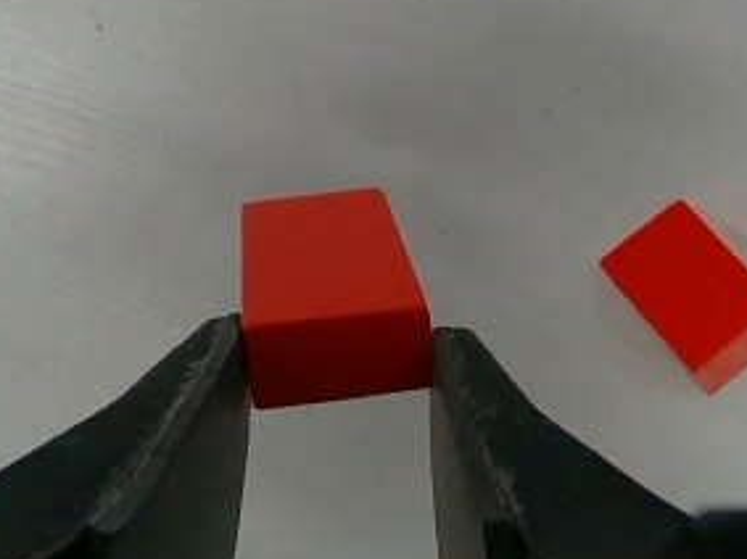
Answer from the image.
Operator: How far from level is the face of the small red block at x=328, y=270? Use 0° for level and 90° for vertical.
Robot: 85°
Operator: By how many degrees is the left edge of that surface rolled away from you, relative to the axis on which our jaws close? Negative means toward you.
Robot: 2
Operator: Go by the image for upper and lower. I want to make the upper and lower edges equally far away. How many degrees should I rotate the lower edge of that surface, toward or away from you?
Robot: turn it 65° away from me
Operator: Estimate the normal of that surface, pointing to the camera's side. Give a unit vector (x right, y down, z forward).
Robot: (-0.04, -0.90, -0.42)
